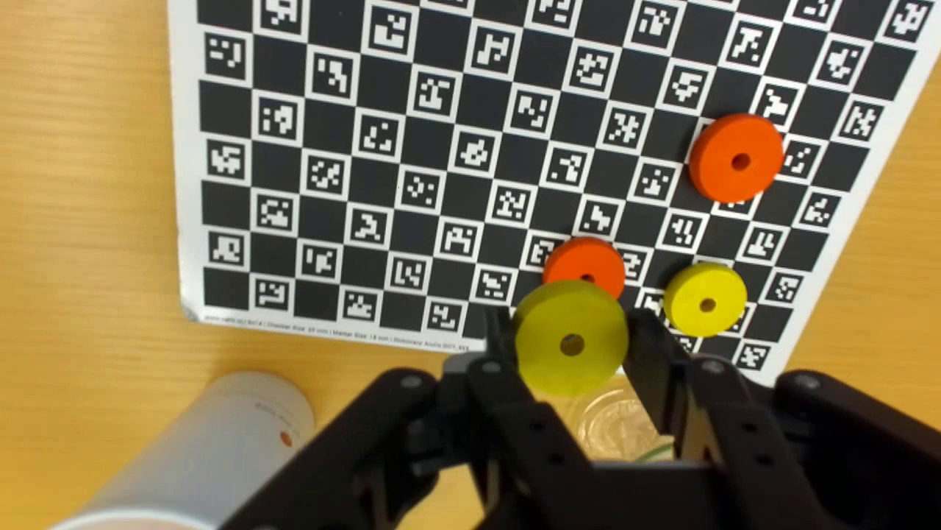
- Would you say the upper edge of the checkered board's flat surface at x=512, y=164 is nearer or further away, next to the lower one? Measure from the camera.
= nearer
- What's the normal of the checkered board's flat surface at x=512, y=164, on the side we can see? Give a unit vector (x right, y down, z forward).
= x=0.05, y=0.41, z=-0.91
